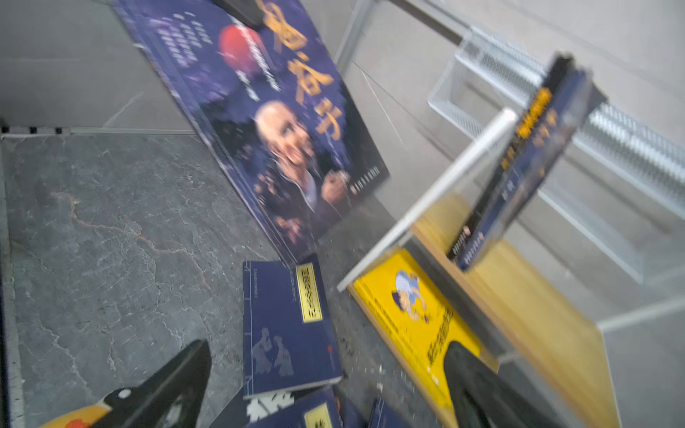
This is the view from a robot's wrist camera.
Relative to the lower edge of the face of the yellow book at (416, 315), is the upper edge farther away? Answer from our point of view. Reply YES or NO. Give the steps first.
Normal (right, down, forward): [0.43, -0.64, -0.64]
Result: YES

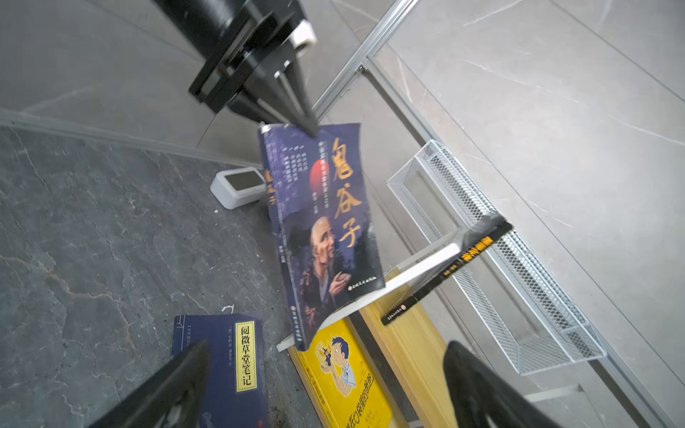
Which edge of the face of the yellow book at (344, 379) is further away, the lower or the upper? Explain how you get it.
Normal (right, down, forward): [0.67, -0.58, -0.46]
Result: the upper edge

